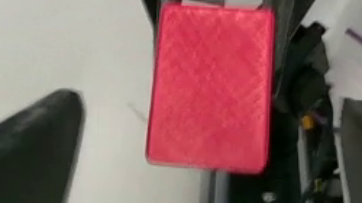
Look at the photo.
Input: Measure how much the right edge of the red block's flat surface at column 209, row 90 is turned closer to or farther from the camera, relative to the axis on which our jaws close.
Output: 0°
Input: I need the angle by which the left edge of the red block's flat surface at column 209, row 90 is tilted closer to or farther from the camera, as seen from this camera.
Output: 3° farther from the camera
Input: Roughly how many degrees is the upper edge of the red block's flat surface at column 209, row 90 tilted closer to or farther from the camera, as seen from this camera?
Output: 12° farther from the camera
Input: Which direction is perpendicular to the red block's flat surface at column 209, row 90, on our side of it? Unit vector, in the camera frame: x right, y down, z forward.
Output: (-0.09, -0.19, -0.98)
